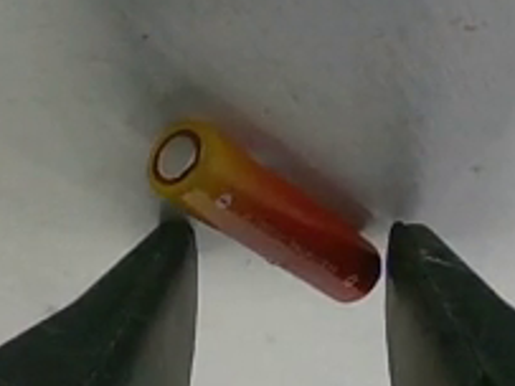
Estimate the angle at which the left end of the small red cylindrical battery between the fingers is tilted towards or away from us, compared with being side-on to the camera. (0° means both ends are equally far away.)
Towards by 44°.
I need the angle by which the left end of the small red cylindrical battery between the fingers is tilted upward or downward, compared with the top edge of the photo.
Up by 33°.
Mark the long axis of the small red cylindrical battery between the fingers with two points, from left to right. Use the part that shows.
x=158, y=140 and x=375, y=283
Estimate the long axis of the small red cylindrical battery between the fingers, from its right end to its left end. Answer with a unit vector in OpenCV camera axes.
x=-0.62, y=-0.42, z=-0.67
